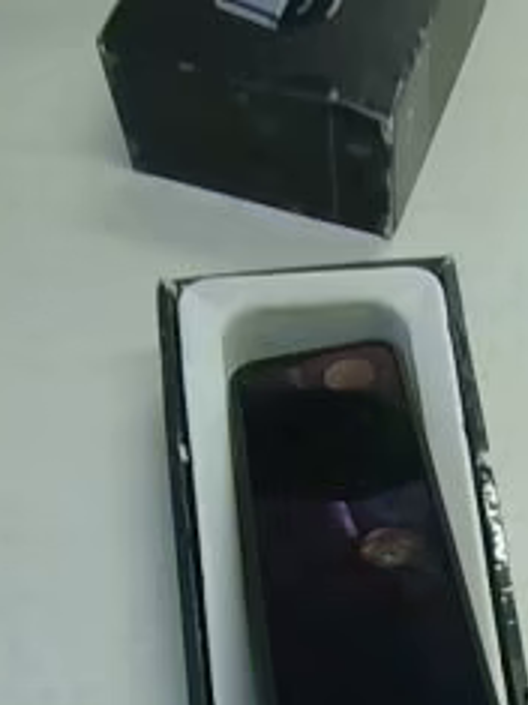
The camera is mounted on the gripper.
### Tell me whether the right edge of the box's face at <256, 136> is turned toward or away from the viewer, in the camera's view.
Toward the viewer

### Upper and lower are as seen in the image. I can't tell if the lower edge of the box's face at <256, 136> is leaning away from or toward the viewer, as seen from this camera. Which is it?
Away from the viewer

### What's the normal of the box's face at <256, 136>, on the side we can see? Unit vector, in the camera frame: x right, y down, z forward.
[-0.36, 0.71, -0.60]

